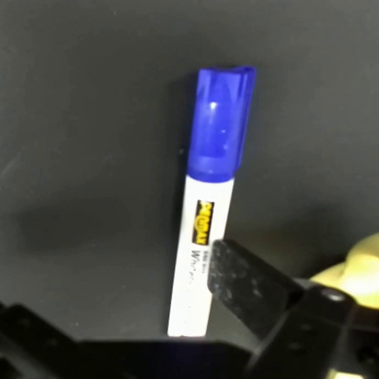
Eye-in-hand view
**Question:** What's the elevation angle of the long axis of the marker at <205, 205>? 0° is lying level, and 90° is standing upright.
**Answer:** 2 degrees.

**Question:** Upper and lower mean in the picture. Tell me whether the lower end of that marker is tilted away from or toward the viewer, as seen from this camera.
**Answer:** Away.

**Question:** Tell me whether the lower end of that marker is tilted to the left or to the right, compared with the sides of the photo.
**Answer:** Left.

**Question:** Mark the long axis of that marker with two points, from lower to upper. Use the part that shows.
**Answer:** <180, 338> and <232, 66>

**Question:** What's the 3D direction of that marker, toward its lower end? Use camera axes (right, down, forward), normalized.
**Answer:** [-0.13, 0.89, 0.45]

